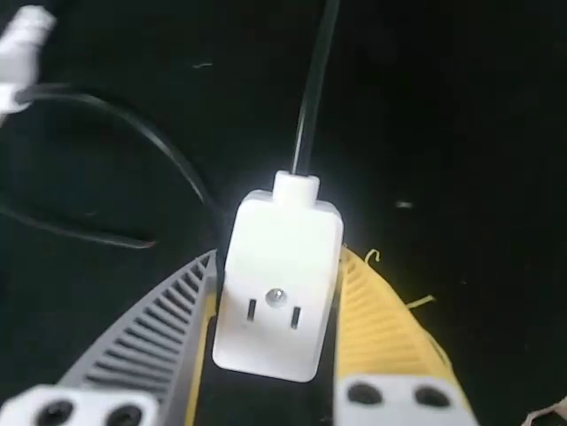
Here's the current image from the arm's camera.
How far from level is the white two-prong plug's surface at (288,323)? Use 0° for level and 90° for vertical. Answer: 5 degrees
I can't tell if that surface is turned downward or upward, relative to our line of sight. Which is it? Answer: downward
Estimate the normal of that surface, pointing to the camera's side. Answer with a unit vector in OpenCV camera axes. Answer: [-0.01, 0.08, -1.00]
